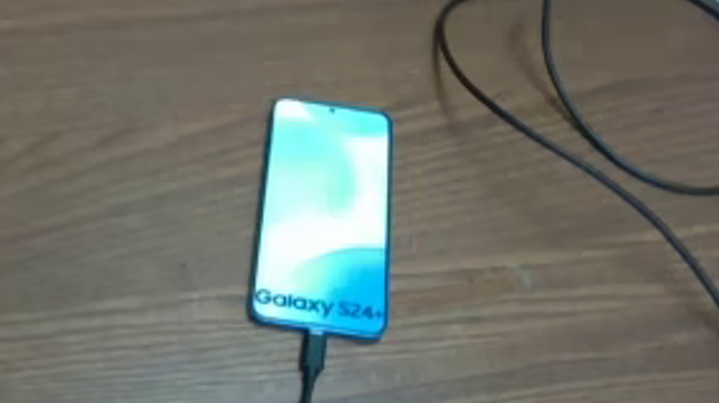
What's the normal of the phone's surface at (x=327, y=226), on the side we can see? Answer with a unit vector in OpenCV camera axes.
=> [0.25, -0.57, -0.79]
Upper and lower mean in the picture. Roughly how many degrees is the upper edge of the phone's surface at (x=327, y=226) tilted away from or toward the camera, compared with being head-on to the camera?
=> away from the camera by 34 degrees
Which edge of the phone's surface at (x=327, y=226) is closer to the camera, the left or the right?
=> the left edge
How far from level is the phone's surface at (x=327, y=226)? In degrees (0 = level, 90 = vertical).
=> 1 degree
